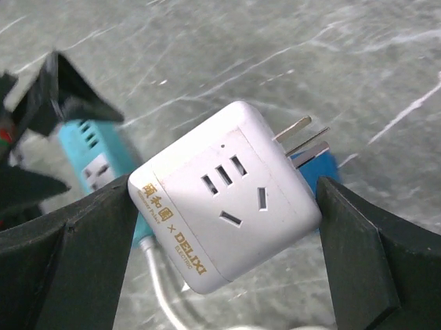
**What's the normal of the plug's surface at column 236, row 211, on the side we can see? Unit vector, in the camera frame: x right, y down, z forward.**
x=-0.15, y=0.12, z=-0.98

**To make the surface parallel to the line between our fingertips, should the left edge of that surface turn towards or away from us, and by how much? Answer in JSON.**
{"turn": "towards", "degrees": 4}

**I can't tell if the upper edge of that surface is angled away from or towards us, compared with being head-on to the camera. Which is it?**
Towards.

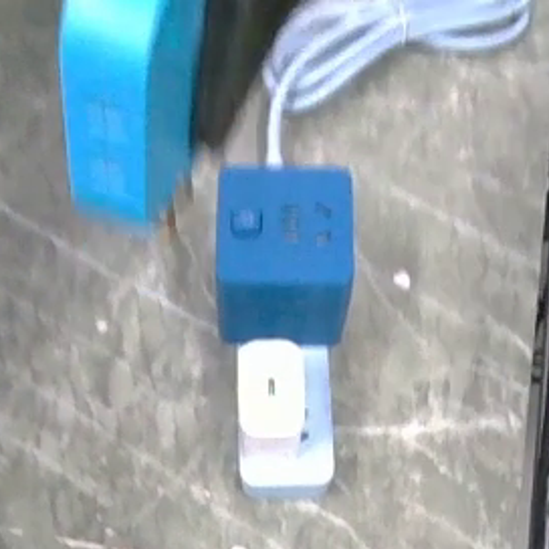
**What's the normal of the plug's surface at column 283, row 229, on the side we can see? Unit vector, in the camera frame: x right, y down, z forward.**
x=0.02, y=-0.49, z=-0.87

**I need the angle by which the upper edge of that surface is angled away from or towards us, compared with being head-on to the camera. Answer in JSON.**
{"direction": "away", "degrees": 32}

